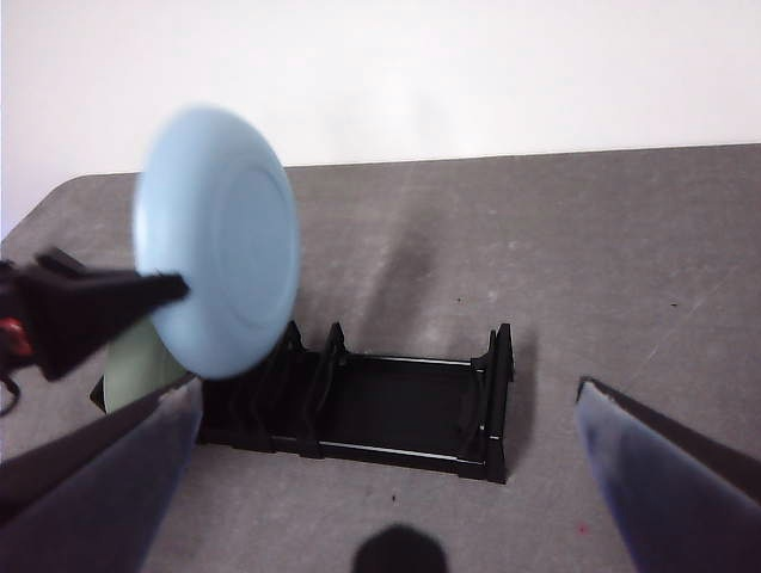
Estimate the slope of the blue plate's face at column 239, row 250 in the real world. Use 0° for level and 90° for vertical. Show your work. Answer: Normal (right, down, forward): [0.93, 0.05, -0.35]
Up: [-0.20, -0.68, -0.71]
Result: 89°
